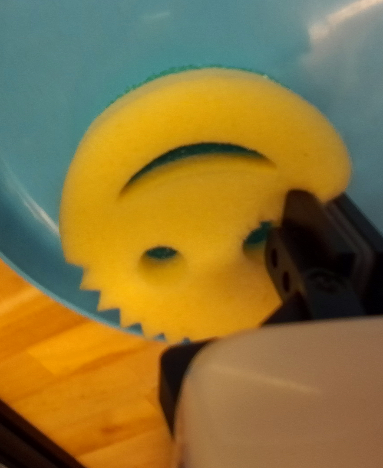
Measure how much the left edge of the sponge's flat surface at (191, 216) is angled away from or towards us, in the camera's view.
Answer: towards by 6 deg
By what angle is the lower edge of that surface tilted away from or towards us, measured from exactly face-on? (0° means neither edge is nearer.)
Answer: away by 32 deg
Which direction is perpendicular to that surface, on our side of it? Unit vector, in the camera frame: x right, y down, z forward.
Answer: x=0.09, y=0.57, z=-0.82
